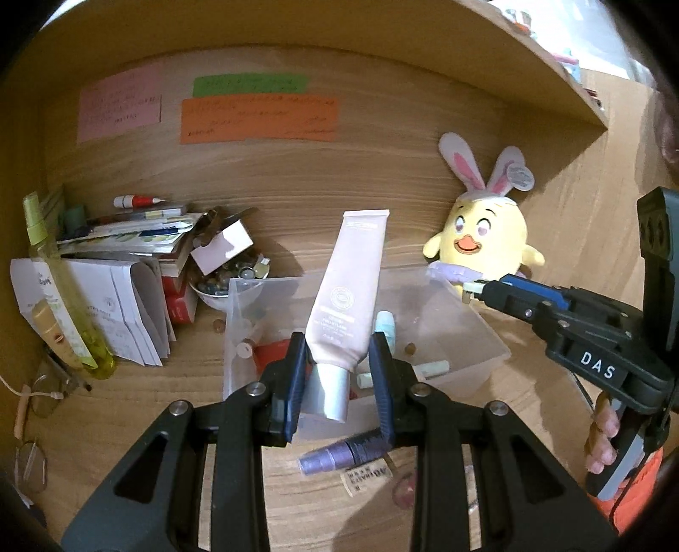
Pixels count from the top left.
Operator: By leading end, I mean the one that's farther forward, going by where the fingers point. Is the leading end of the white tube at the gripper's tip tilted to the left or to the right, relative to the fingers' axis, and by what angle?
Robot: right by 15°
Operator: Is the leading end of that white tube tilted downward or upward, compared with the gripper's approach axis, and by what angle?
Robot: up by 31°
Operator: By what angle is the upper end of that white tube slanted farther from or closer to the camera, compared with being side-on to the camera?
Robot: farther by 42°
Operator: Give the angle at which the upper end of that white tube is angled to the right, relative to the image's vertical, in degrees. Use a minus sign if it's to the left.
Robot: 14
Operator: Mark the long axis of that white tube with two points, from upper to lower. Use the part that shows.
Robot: column 371, row 206 and column 317, row 416
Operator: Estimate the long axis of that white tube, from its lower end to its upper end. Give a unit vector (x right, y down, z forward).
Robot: (0.22, -0.71, 0.67)
